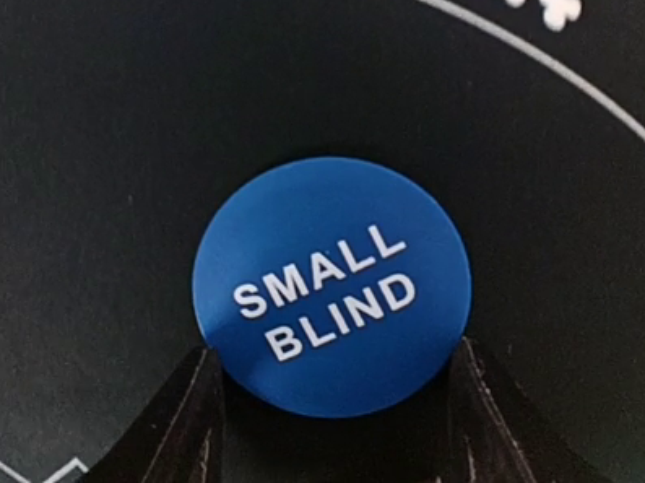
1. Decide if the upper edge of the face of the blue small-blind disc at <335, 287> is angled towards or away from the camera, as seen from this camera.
towards the camera
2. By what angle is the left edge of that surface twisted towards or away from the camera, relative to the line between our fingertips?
0°
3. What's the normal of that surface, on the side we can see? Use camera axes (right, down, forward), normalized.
[-0.01, 0.17, -0.99]
